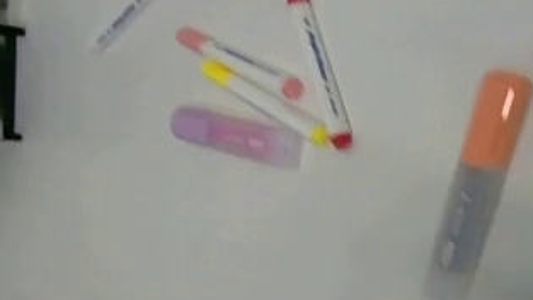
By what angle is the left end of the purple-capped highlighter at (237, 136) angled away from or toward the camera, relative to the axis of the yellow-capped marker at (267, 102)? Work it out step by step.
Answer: Ends: left (171, 119); right (302, 153)
Axis, right to left (right, down, forward): x=-0.74, y=-0.19, z=0.65
Other ends: left (202, 65); right (329, 139)
Other axis, right to left: x=-0.65, y=-0.40, z=0.64
Result: 0 deg
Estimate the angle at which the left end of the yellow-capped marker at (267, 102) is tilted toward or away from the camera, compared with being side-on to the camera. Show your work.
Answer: Ends: left (202, 65); right (329, 139)
Axis, right to left (right, down, forward): x=-0.65, y=-0.40, z=0.64
Result: away by 43 deg
